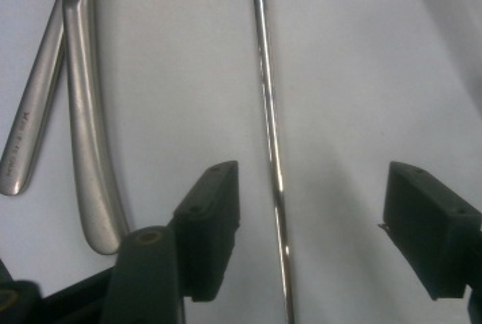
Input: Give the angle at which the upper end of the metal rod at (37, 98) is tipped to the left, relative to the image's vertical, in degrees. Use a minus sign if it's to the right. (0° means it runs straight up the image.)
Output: -14
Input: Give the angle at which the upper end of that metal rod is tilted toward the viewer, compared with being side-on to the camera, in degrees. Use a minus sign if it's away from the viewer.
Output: 1
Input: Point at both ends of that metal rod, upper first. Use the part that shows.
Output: (61, 1) and (13, 195)
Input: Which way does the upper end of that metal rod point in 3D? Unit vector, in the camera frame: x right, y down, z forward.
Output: (0.24, -0.97, -0.05)
